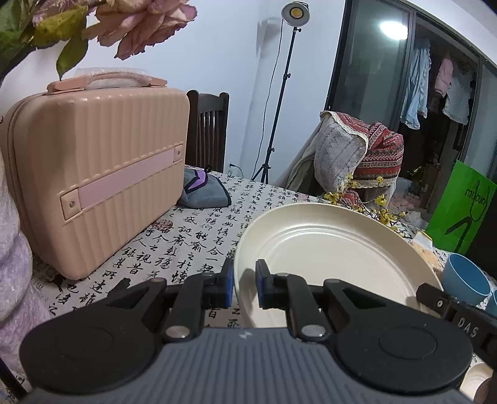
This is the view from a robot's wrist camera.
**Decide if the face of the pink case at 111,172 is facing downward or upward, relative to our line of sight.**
down

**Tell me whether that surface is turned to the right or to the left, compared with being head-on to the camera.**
right

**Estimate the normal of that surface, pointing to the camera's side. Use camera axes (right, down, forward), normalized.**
x=0.94, y=0.29, z=-0.17

